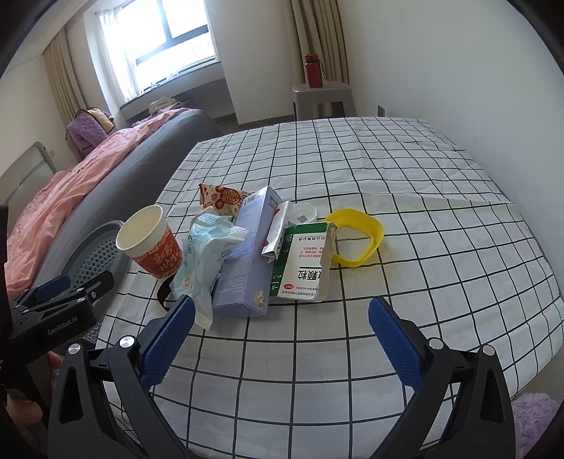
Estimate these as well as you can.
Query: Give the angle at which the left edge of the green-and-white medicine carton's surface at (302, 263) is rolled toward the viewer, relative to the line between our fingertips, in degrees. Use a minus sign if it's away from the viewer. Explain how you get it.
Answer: Normal (right, down, forward): (-0.48, -0.54, -0.69)
Line between the fingertips: (1.00, 0.00, 0.00)
Result: -29
